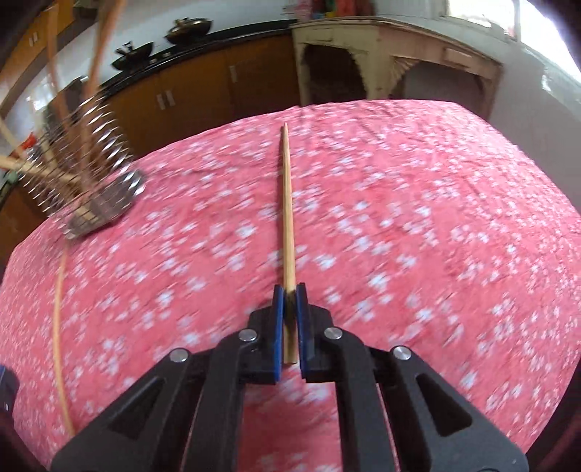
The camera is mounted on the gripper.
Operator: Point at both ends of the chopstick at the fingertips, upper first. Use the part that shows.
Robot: (285, 122) and (291, 363)
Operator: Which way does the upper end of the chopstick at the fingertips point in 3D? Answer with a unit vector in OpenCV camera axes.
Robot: [-0.03, -0.80, 0.60]
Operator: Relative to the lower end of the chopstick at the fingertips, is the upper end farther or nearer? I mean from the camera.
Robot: farther
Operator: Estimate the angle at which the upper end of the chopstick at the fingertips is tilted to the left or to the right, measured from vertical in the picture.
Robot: 1° left
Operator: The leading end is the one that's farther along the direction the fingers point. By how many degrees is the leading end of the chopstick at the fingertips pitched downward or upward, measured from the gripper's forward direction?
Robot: 38° up
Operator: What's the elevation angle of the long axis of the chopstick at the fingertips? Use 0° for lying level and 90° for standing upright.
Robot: 0°
